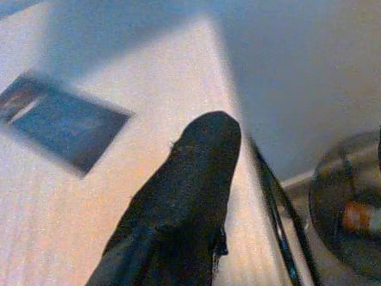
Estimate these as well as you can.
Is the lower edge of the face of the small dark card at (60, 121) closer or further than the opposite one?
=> Closer
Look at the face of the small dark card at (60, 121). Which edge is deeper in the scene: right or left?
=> The left edge
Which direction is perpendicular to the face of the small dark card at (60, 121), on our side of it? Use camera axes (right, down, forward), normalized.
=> x=-0.37, y=-0.54, z=-0.76
